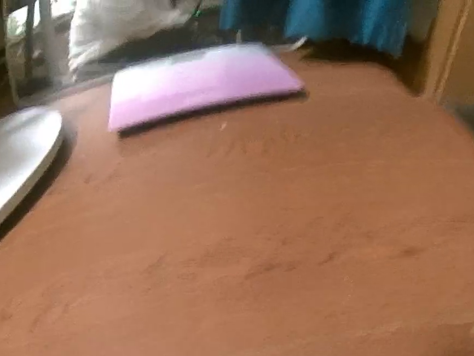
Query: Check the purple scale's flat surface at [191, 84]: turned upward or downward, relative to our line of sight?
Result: up
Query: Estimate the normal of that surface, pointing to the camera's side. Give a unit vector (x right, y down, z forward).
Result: (-0.07, -0.81, -0.58)
